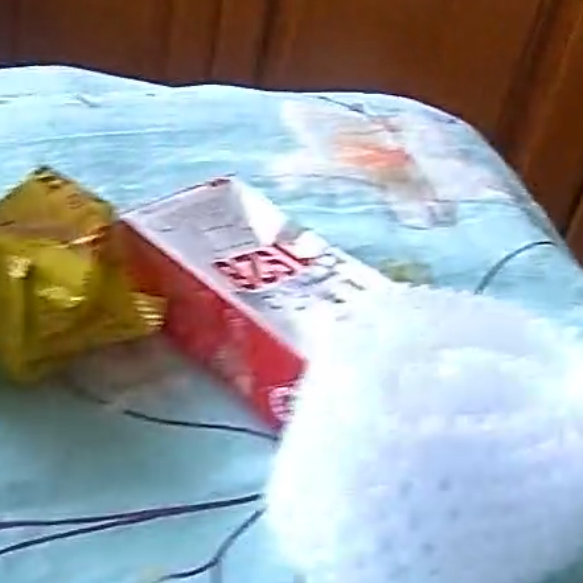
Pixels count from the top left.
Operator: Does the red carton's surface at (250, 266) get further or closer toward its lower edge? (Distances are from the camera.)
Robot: closer
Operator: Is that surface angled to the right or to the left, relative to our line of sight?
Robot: right
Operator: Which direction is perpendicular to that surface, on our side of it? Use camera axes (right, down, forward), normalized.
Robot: x=0.13, y=-0.76, z=-0.64
